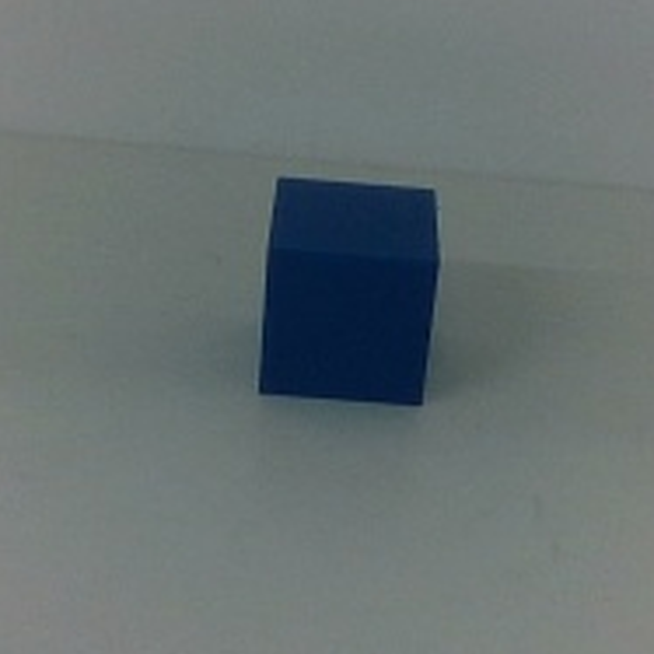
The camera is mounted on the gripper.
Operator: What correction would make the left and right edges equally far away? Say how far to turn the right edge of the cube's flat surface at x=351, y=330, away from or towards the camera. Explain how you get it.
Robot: Normal (right, down, forward): x=0.08, y=0.57, z=-0.81
Result: Turn it towards the camera by 7 degrees
